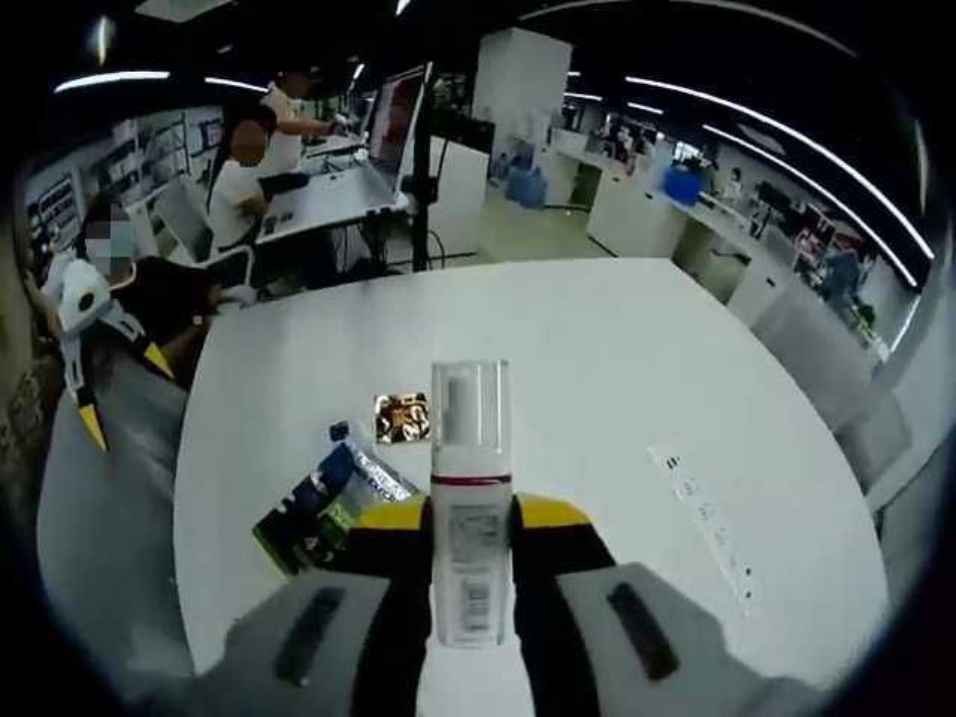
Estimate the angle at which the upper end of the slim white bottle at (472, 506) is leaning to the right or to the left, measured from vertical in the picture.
0 deg

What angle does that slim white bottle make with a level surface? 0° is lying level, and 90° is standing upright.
39 deg

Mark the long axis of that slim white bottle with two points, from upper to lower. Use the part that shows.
(471, 360) and (473, 647)

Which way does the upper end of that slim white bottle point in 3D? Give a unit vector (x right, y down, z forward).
(-0.01, -1.00, 0.10)

